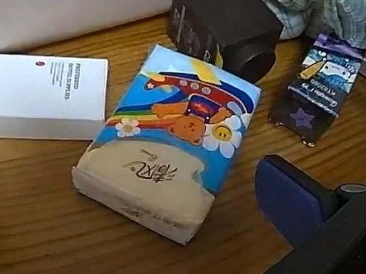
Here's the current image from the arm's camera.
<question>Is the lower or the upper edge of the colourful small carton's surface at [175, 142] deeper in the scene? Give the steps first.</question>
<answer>Normal (right, down, forward): [0.11, -0.52, -0.85]
Result: upper</answer>
